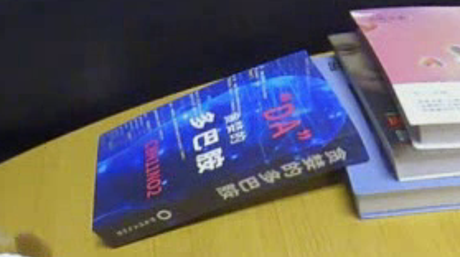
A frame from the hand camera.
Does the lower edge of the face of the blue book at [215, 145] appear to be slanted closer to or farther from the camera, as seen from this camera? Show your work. Normal (right, down, forward): (-0.45, -0.69, -0.56)
Result: closer
